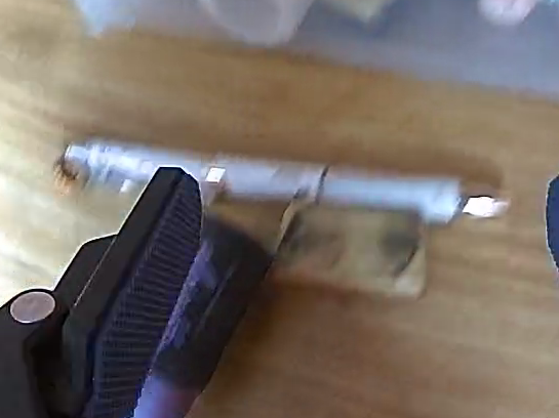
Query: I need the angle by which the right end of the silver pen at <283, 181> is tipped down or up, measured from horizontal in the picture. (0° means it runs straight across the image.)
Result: Down by 7 degrees
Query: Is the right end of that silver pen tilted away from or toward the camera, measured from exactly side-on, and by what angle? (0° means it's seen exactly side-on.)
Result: Toward the camera by 23 degrees
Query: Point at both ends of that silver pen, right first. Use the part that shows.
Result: <509, 202> and <59, 146>
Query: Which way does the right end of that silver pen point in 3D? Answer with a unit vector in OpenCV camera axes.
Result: [0.93, 0.12, -0.35]
